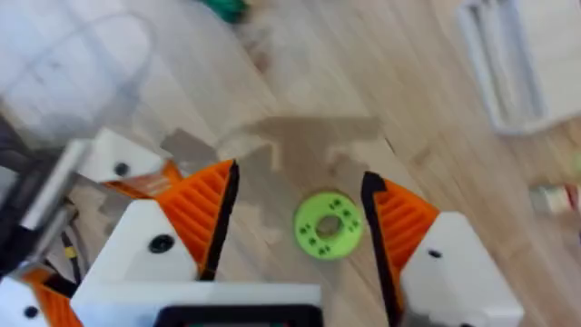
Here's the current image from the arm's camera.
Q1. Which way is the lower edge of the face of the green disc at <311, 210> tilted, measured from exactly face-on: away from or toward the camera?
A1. away

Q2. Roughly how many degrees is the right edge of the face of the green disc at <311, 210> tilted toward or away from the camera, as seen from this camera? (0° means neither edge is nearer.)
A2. 7 degrees away

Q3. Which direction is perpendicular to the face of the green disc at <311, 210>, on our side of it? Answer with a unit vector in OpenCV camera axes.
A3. x=0.05, y=0.11, z=-0.99

